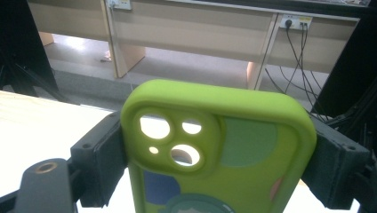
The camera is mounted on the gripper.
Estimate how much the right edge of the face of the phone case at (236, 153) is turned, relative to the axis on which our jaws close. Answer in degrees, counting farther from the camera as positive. -8
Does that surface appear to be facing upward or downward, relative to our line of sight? down
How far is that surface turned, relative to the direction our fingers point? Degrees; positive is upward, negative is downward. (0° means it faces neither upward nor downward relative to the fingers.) -6
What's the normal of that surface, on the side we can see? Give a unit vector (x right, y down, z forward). [-0.13, 0.40, -0.91]
